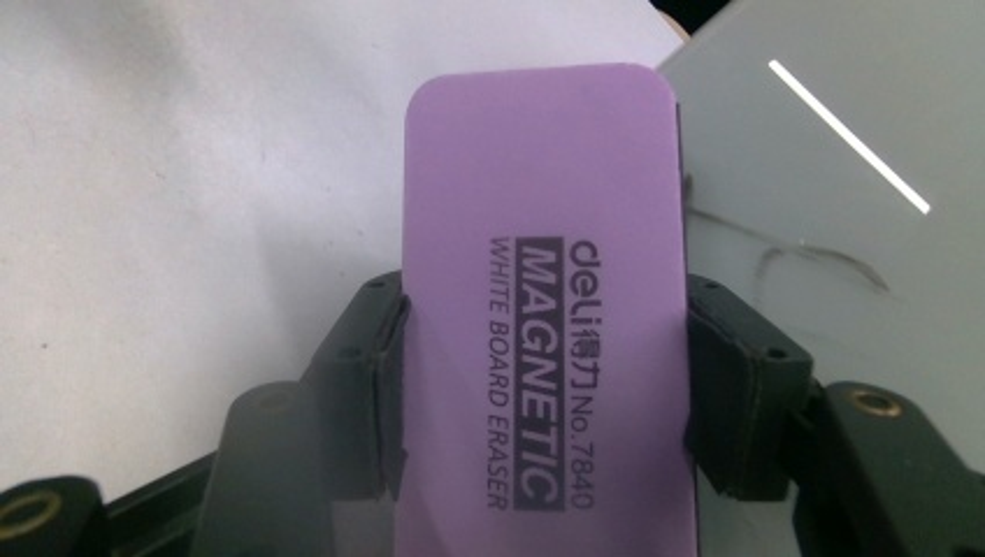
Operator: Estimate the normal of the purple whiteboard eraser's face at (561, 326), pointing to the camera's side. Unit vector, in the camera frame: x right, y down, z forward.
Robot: (-0.12, -0.13, -0.98)
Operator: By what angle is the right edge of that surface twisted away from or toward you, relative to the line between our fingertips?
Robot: toward by 7°
